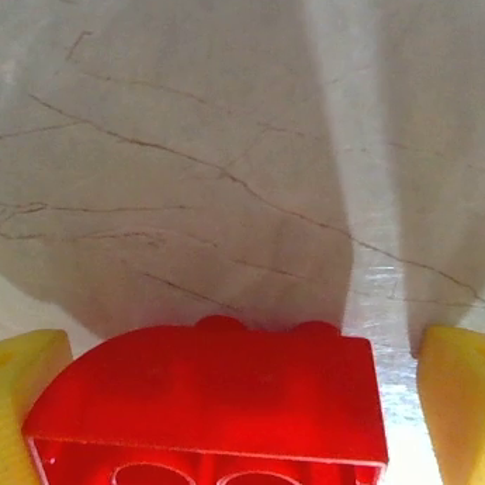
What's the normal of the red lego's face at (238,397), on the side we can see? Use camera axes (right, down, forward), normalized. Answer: [-0.02, -0.83, -0.56]
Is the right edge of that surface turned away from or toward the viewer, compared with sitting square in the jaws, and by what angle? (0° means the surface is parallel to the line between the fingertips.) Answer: 0 degrees
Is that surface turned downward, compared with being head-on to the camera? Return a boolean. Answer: false
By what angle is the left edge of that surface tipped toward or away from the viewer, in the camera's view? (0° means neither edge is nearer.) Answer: 2 degrees away from the viewer
